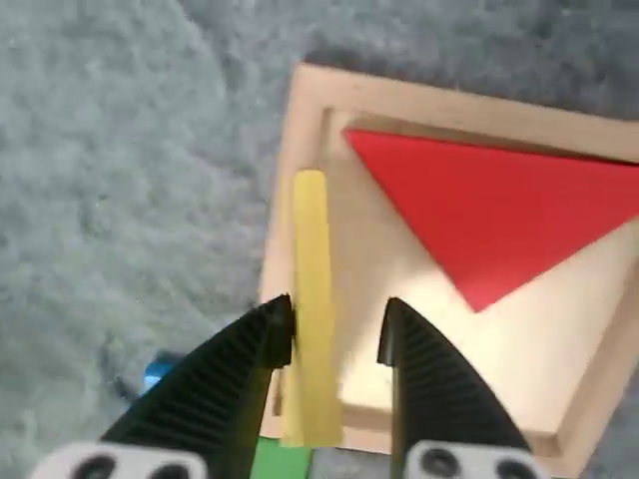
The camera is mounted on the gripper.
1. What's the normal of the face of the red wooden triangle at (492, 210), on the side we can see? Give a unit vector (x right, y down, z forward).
x=-0.07, y=0.37, z=-0.93
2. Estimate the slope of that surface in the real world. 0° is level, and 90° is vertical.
0 deg
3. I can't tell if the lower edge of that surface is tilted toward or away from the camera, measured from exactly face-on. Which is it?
away from the camera
